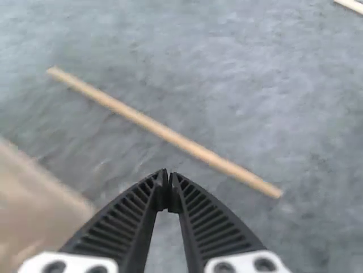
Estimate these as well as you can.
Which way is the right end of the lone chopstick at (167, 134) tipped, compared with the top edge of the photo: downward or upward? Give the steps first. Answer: Ends: right (281, 197); left (48, 68)
Result: downward
